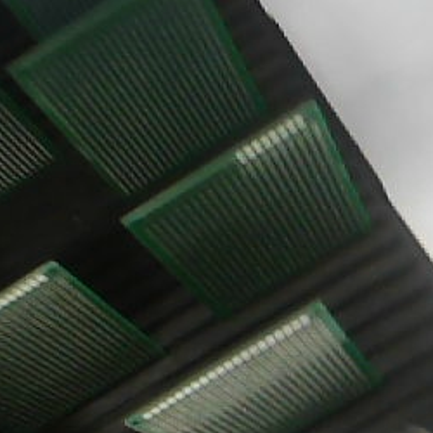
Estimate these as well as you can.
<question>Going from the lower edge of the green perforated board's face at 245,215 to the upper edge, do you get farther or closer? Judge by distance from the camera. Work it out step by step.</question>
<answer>Normal (right, down, forward): (0.43, 0.71, -0.56)
Result: closer</answer>
